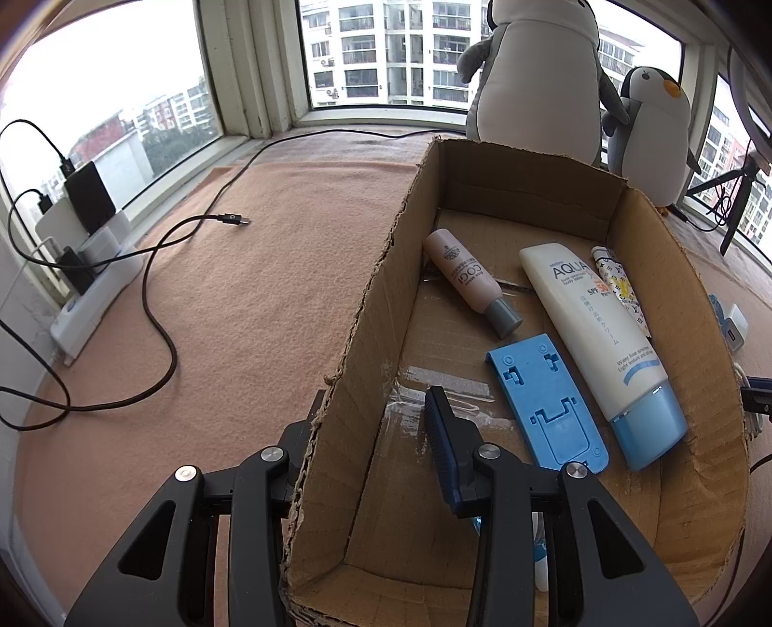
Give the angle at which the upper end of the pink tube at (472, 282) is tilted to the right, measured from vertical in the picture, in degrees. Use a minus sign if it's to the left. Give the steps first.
Ends: upper (430, 234); lower (512, 332)
Result: -40

